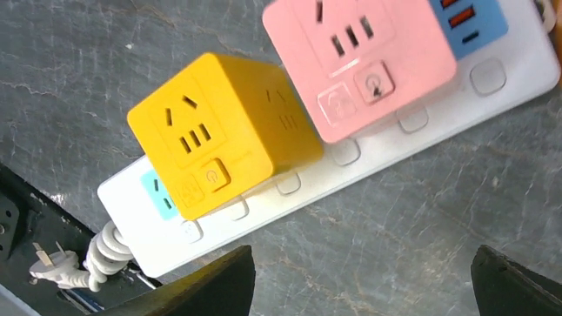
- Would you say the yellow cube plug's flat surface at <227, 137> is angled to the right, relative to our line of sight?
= No.
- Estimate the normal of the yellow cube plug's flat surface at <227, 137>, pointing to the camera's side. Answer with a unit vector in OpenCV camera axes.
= [-0.46, 0.13, -0.88]
